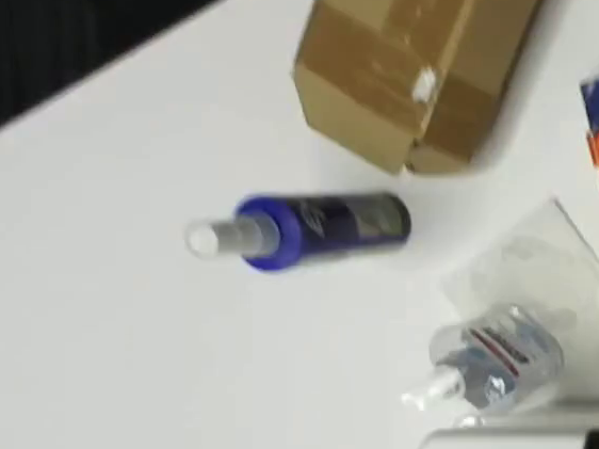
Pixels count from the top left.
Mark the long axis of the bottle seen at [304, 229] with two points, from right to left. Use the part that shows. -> [409, 216] and [187, 243]
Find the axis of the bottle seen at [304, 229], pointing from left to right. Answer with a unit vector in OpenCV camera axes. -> [0.70, -0.12, 0.71]
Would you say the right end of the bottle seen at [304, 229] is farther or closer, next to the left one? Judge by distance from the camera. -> Farther.
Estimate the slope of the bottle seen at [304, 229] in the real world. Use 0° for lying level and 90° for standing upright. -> 81°.
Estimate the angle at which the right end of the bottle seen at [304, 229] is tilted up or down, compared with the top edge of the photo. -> Up by 7°.
